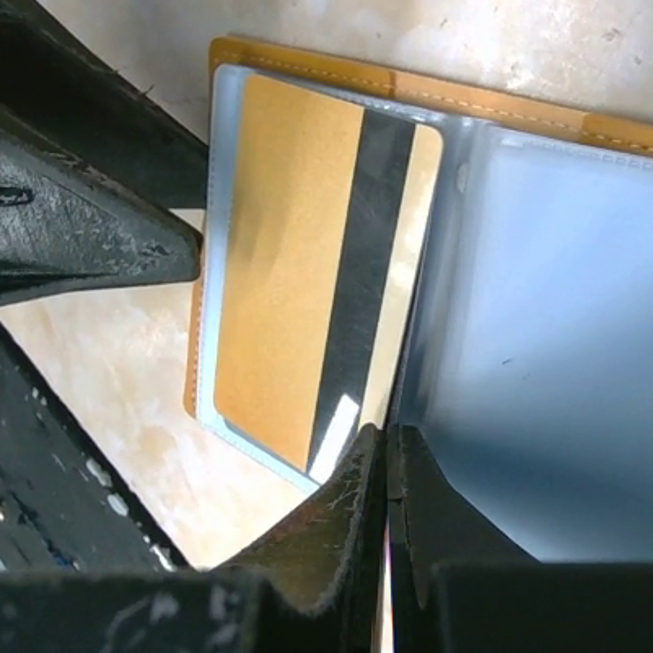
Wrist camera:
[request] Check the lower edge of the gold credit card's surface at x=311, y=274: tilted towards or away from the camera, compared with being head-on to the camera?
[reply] away
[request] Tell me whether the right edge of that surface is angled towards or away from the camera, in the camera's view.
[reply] towards
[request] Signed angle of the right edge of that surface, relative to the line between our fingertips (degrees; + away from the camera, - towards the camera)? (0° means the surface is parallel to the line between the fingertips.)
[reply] -38
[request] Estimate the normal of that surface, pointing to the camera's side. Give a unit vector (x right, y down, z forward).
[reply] [-0.69, 0.20, -0.70]
